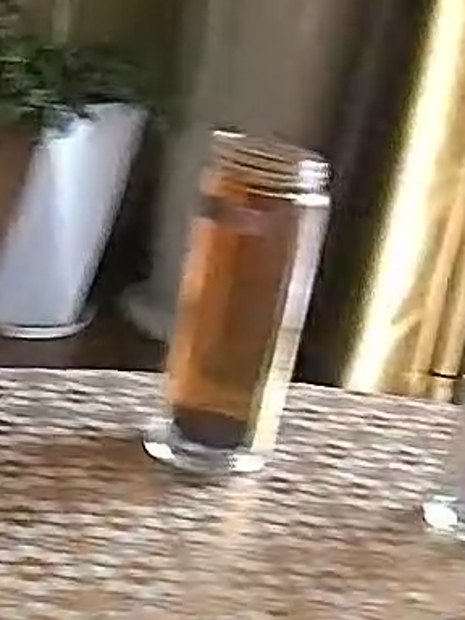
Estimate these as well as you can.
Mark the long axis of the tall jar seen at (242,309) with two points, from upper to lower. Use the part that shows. (279,142) and (203,476)
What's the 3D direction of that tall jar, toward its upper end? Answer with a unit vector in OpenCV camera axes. [0.21, -0.90, -0.38]
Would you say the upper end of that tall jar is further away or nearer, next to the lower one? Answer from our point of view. Nearer
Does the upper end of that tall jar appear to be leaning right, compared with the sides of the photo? Yep
